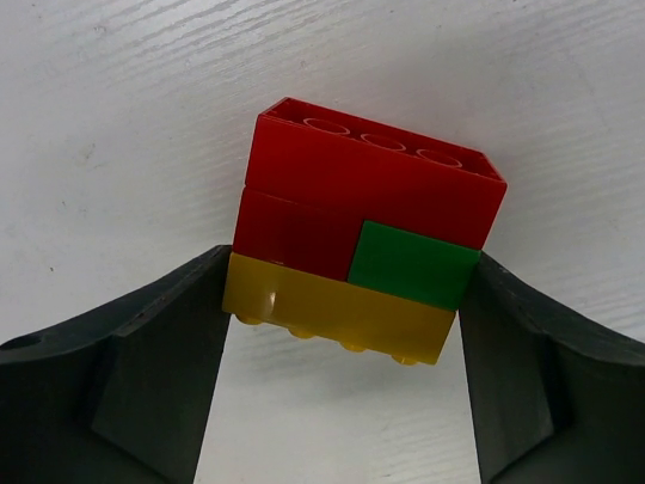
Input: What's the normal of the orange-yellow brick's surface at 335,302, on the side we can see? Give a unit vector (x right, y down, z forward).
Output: (-0.10, 0.36, -0.93)
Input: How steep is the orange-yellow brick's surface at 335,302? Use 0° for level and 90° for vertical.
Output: 3°.
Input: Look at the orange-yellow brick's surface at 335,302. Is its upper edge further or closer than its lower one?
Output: Closer.
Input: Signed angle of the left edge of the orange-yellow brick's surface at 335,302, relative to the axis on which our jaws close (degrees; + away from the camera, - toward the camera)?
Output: 1
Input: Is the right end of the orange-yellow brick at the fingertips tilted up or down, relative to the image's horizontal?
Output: Down.
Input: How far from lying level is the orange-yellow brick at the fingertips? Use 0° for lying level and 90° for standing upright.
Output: 0°.
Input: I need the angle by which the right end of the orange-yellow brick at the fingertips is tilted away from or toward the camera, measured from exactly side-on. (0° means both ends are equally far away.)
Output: Away by 4°.
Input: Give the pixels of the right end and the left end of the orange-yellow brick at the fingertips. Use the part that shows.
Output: 449,340 and 222,283
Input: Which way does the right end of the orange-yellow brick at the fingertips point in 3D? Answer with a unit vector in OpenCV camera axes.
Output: (0.97, 0.25, 0.00)
